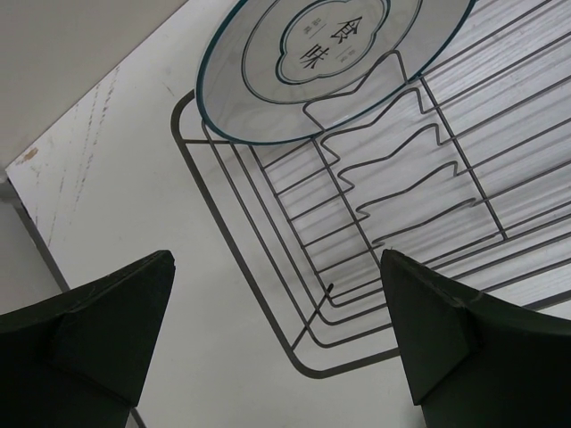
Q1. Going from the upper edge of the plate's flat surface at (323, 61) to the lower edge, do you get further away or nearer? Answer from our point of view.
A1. further away

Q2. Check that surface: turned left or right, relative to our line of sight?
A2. right

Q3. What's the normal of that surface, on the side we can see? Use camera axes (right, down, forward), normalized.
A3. x=0.39, y=0.90, z=-0.22

